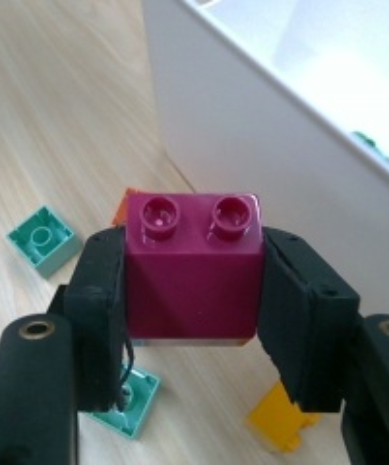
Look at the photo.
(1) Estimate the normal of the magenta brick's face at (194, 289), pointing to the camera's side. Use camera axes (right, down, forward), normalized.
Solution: [0.05, 0.33, -0.94]
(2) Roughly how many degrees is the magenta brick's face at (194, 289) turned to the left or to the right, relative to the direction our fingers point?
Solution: left by 2 deg
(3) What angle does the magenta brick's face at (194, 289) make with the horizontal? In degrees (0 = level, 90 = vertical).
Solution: 48 deg
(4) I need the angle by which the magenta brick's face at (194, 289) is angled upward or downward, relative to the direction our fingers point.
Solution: down by 1 deg
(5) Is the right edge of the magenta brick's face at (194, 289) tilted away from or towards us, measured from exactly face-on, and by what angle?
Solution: away by 3 deg
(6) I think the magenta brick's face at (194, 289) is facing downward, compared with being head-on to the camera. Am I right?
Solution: yes
